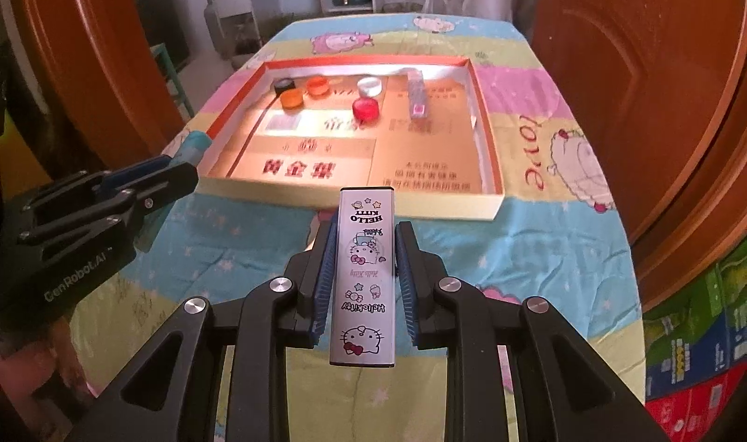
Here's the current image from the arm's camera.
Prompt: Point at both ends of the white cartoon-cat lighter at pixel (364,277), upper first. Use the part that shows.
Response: (368,186) and (361,367)

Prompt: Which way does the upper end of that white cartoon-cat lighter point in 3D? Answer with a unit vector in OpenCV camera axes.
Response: x=0.02, y=-0.92, z=0.40

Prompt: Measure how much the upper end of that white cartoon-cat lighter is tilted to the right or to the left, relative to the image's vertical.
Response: 2° to the right

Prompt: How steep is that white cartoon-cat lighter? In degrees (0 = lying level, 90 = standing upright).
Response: 9°

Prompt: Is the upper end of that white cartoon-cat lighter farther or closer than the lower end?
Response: farther

